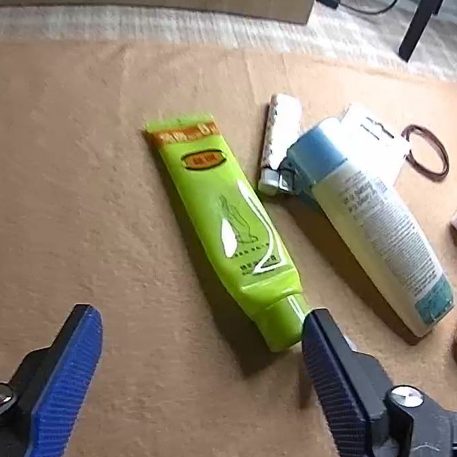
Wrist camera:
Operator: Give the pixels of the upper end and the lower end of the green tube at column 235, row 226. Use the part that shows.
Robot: column 173, row 110 and column 296, row 343
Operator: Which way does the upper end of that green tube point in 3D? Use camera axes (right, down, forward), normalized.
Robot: [-0.42, -0.81, 0.42]
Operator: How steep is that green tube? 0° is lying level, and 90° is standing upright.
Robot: 6 degrees
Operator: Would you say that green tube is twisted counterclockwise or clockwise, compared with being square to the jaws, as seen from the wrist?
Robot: CCW
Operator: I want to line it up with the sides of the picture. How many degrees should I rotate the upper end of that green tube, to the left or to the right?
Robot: Turn it 28 degrees right
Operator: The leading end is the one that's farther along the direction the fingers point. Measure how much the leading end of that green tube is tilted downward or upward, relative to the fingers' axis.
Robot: 42 degrees up
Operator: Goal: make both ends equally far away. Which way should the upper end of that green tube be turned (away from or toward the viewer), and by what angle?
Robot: Turn it 27 degrees toward the viewer
